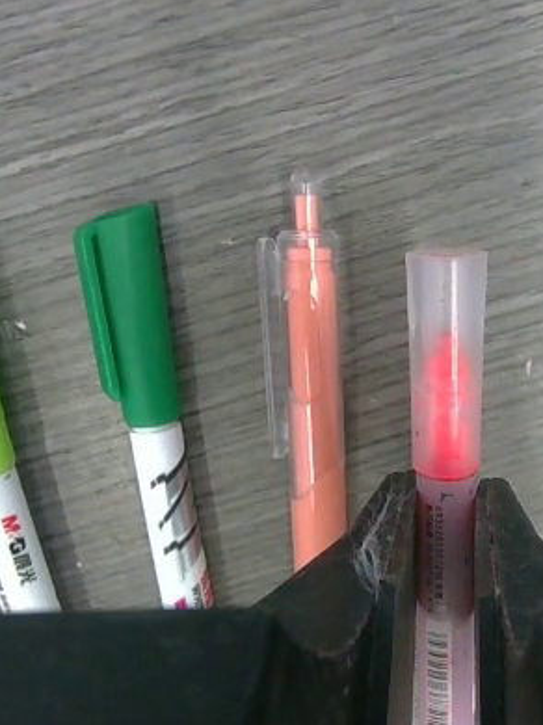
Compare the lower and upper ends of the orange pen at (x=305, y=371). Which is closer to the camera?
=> Upper
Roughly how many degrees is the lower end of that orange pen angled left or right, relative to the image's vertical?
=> 4° right
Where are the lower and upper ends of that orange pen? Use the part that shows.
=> (x=319, y=566) and (x=291, y=171)
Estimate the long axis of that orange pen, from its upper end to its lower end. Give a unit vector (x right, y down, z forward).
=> (0.07, 0.98, 0.19)
